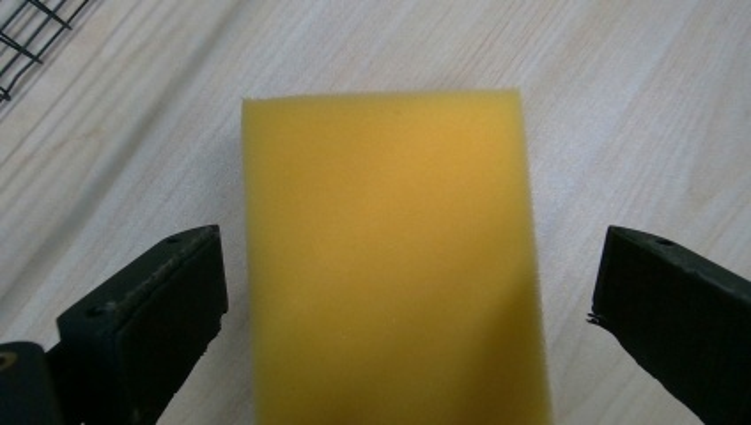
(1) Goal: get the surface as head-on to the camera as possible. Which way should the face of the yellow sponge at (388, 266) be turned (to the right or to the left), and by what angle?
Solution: Turn it 6° to the left.
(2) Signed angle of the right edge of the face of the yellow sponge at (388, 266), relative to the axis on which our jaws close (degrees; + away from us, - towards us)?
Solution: 4
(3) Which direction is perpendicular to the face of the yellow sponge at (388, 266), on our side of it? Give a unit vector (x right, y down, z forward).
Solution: (0.07, -0.07, -1.00)
